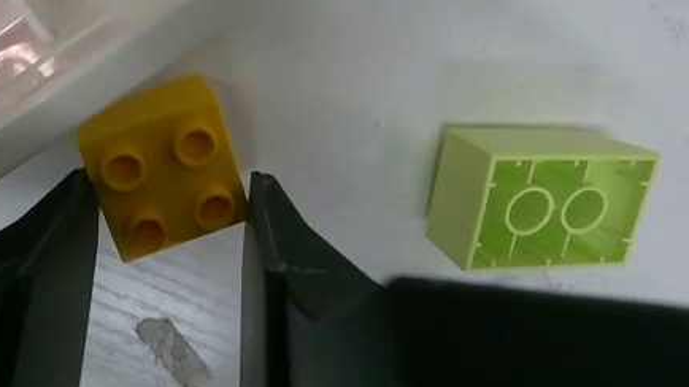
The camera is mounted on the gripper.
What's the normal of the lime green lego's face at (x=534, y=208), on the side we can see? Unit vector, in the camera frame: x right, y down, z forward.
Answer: [0.39, 0.37, -0.84]
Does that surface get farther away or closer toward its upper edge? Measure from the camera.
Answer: closer
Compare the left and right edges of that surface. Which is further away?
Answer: the right edge
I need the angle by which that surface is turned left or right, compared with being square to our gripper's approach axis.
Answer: 12° right
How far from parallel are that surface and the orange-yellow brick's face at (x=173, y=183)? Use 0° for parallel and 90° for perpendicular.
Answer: 5°
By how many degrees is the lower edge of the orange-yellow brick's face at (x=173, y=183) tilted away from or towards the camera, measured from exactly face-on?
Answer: 23° away from the camera
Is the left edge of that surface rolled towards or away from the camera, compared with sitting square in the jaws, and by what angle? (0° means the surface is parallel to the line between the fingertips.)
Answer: 5° towards the camera
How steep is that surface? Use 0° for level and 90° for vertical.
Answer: 7°
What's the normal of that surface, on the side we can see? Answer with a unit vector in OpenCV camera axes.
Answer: [0.31, 0.40, -0.86]
